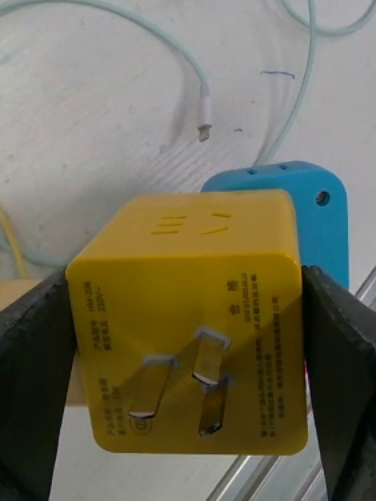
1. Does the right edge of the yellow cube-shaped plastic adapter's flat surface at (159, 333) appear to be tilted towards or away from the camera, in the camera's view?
Towards.
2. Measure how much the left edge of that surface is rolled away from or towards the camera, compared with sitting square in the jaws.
Away by 7°.
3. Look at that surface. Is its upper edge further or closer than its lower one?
Closer.
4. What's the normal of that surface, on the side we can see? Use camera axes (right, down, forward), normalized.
(-0.16, 0.29, -0.94)
